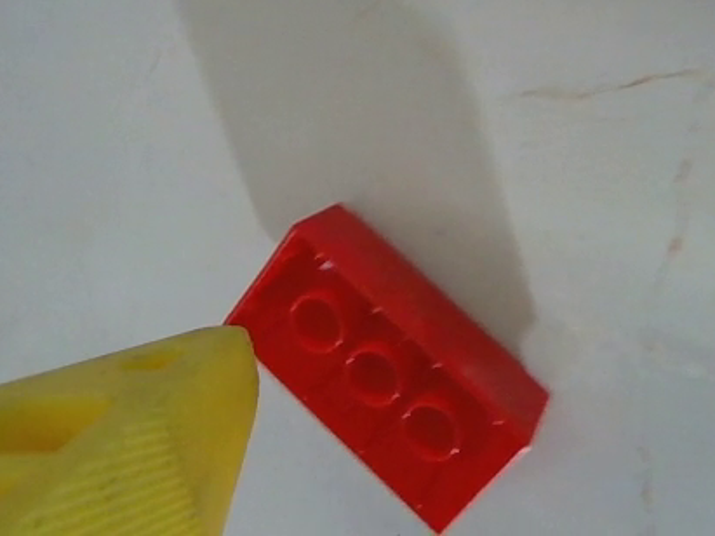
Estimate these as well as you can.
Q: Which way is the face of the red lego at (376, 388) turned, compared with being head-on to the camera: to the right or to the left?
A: Left.
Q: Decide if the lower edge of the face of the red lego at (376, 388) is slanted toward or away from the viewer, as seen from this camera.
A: Away.
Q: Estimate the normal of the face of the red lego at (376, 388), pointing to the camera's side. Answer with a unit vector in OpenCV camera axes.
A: [-0.43, 0.27, -0.86]
